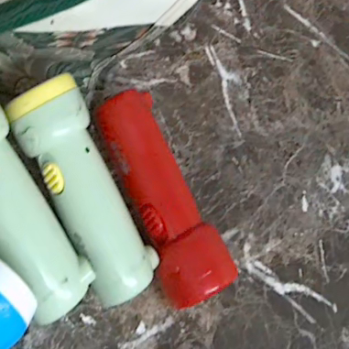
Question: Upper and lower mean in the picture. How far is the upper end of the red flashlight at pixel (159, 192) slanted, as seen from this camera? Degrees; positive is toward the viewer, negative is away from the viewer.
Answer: -2

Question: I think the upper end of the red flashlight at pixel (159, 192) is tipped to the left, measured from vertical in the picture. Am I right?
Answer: yep

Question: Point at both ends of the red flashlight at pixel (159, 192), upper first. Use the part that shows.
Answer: (115, 95) and (207, 299)

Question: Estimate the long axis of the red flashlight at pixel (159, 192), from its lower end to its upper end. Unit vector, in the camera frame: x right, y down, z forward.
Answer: x=-0.44, y=-0.90, z=0.04

